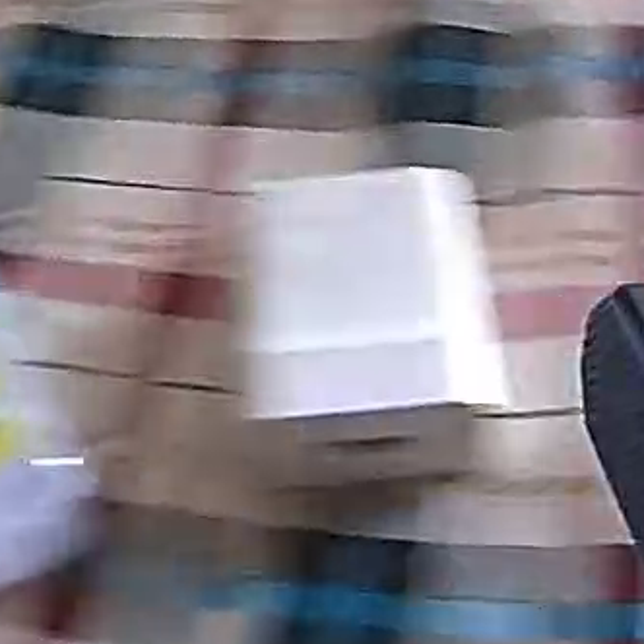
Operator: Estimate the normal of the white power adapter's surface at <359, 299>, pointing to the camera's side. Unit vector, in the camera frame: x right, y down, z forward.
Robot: (-0.06, -0.59, -0.81)
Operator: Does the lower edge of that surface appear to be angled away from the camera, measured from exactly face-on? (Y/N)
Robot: N
